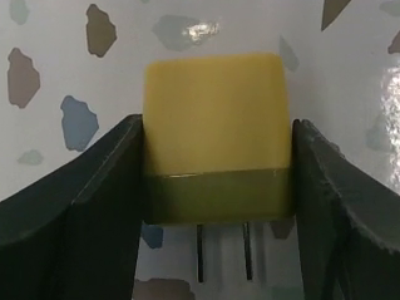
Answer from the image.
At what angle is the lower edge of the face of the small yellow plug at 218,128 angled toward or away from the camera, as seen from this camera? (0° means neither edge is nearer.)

11° toward.

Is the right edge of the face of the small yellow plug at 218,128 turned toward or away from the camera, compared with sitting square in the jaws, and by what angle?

4° toward.

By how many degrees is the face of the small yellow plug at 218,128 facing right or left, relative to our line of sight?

7° left.

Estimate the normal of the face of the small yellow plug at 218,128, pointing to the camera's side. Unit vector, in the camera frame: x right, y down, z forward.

(-0.15, -0.14, -0.98)

